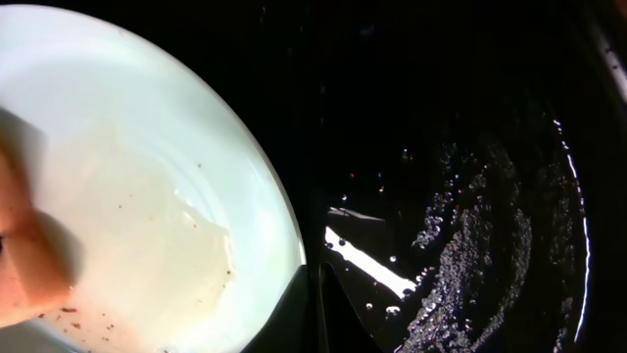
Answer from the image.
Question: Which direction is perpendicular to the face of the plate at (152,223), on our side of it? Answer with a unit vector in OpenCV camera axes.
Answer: x=-0.16, y=0.28, z=-0.95

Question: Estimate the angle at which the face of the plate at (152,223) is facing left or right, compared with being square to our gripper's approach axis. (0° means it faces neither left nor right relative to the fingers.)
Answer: 10 deg left.

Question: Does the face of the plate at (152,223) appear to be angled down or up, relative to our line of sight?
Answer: Down.

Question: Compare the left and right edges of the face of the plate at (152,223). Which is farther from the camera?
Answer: The left edge.

